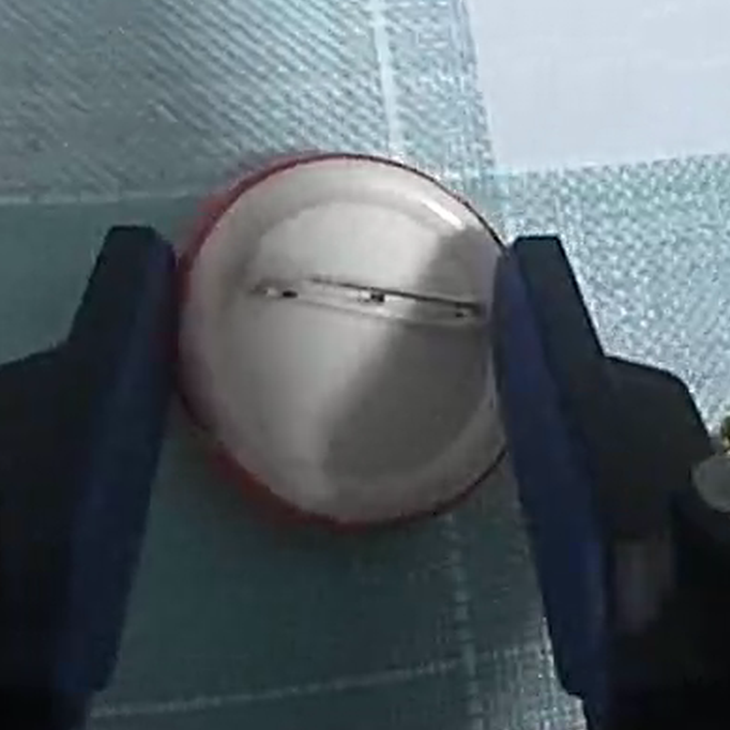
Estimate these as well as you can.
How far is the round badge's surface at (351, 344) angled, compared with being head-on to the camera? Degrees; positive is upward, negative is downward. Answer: 3
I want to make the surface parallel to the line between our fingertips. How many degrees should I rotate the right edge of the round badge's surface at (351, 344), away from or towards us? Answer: Turn it towards us by 6°.
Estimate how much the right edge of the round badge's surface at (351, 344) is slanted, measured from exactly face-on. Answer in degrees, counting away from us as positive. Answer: 8
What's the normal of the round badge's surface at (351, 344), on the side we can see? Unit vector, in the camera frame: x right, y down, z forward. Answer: x=0.14, y=-0.04, z=-0.99
